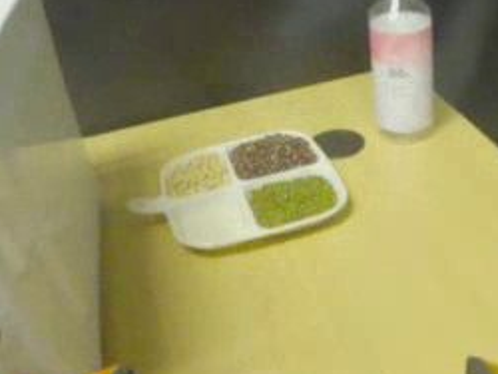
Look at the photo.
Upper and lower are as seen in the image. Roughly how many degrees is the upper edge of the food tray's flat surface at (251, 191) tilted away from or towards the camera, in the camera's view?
49 deg away from the camera
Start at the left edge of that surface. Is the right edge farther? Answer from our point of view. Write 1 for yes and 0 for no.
0
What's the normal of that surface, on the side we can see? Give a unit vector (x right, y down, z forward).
(-0.18, -0.75, -0.63)
